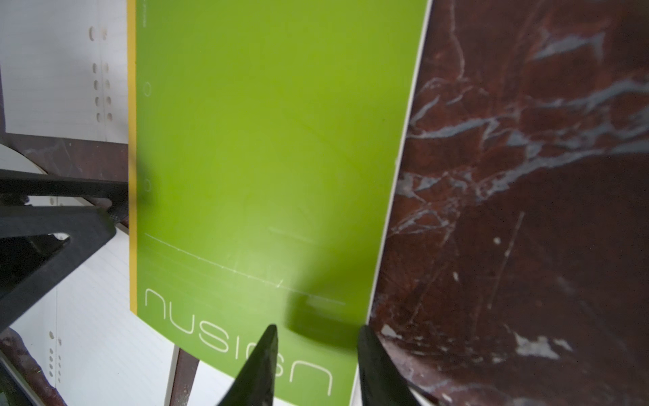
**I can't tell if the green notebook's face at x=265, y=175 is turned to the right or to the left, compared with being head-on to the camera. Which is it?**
Left

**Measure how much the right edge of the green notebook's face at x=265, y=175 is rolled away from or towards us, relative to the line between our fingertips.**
18 deg towards

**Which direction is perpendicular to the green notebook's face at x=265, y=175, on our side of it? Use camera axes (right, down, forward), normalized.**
[-0.29, 0.12, -0.95]

